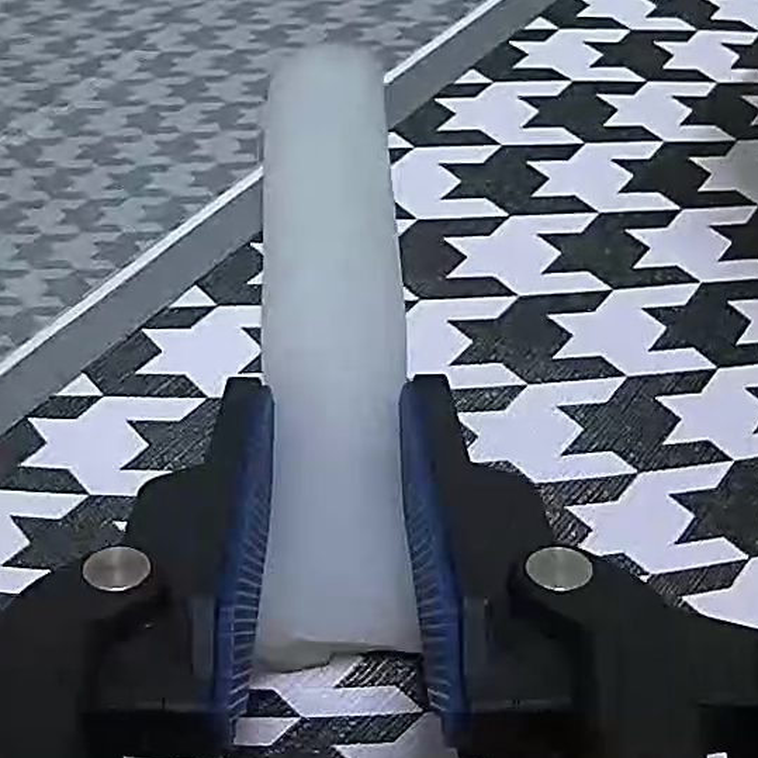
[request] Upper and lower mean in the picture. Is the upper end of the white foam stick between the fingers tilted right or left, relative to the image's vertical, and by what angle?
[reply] 3 deg left
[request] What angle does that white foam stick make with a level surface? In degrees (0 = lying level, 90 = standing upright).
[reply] 1 deg
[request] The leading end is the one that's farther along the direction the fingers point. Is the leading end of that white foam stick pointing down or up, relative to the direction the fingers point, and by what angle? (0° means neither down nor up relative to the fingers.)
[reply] 38 deg up
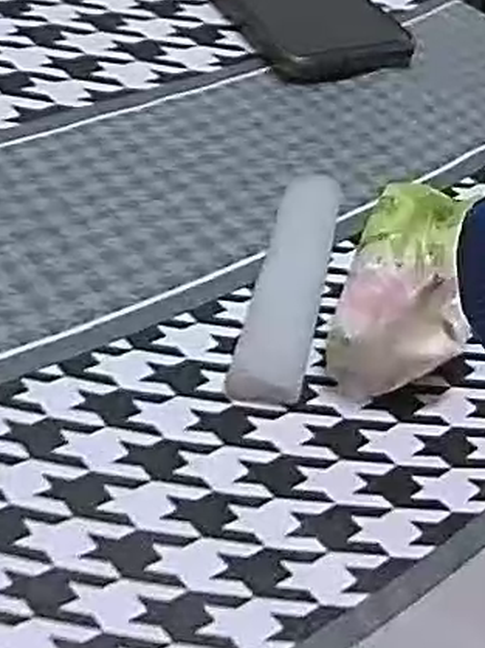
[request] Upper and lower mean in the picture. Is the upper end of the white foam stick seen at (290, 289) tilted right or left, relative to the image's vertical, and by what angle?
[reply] 15 deg right
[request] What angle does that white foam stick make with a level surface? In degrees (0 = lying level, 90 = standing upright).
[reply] 1 deg
